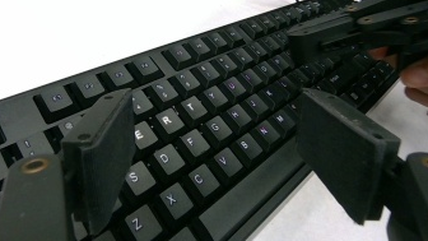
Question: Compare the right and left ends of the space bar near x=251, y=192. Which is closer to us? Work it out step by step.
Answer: Ends: right x=300, y=148; left x=201, y=237
Axis, left to right (right, down, forward): [0.70, -0.40, 0.59]
Result: left

